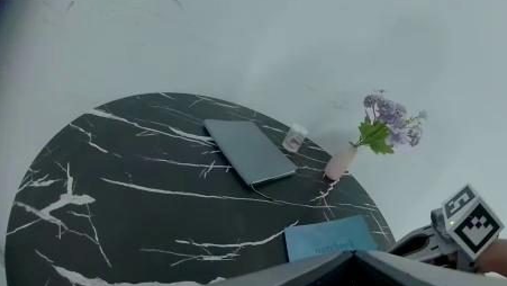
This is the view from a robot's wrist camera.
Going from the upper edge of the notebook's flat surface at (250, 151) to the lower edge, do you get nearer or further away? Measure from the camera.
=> nearer
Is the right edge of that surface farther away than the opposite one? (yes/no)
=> yes
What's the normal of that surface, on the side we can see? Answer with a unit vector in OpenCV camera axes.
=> [0.33, -0.80, -0.49]
